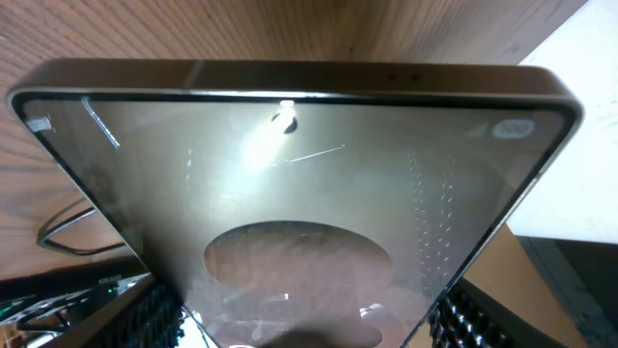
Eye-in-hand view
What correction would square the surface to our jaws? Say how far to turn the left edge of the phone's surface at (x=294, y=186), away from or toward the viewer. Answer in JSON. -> {"turn": "toward", "degrees": 3}
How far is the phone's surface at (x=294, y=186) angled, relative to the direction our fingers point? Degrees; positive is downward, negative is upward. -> 15
